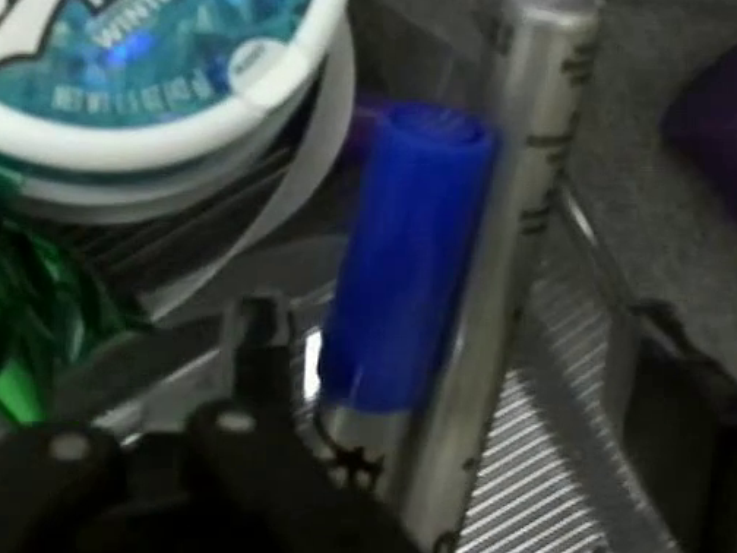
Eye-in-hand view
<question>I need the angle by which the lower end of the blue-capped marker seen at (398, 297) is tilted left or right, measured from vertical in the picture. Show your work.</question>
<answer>Ends: lower (351, 487); upper (446, 109)
Result: 14 degrees left</answer>
